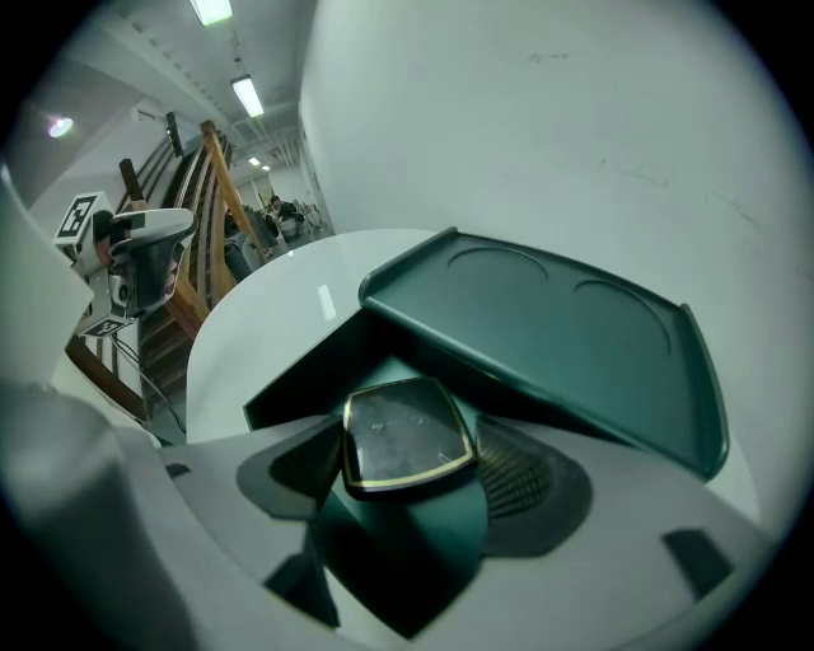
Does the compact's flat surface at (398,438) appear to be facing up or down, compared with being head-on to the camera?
Up

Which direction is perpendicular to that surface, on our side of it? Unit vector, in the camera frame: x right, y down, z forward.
x=-0.11, y=-0.72, z=-0.68

